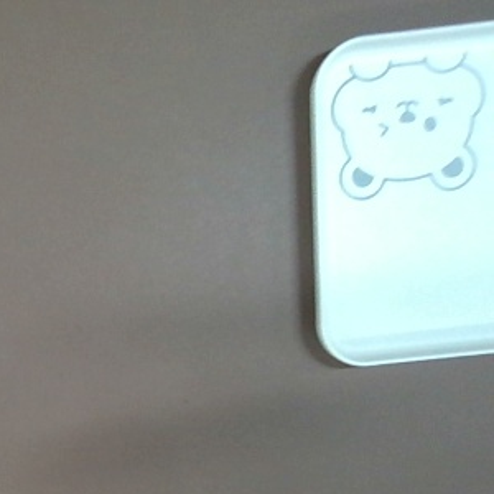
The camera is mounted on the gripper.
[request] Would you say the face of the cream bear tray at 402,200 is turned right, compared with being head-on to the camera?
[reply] Yes
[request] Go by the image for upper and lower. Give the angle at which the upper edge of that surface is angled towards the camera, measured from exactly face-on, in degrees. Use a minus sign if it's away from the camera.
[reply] -8
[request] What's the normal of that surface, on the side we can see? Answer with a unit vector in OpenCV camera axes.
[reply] (0.39, -0.08, -0.92)
